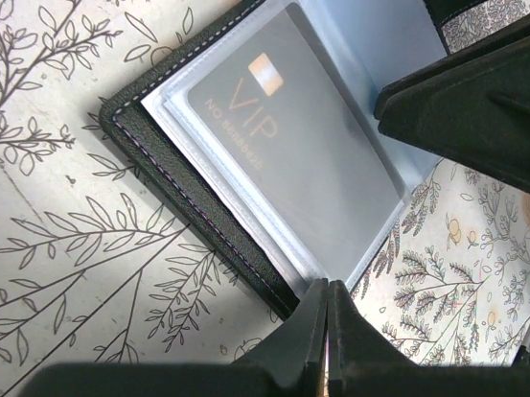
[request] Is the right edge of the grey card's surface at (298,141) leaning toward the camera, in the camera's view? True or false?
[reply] False.
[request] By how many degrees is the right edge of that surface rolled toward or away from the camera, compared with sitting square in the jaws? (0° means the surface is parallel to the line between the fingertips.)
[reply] Away by 43 degrees.
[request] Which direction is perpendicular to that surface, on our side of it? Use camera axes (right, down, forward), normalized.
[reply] [0.55, -0.02, -0.84]
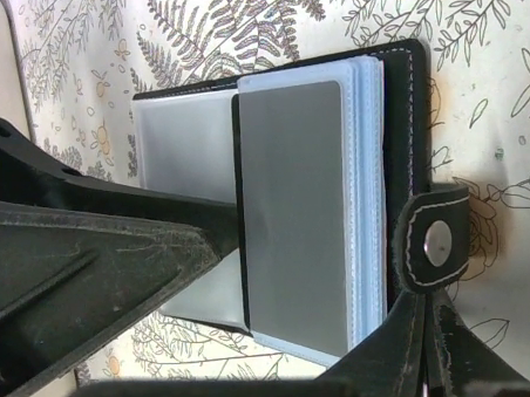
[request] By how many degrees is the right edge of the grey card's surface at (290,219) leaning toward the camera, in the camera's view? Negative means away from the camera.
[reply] 50
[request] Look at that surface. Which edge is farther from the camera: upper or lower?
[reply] Lower.
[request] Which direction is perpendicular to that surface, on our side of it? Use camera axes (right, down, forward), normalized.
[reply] [-0.80, 0.07, -0.60]
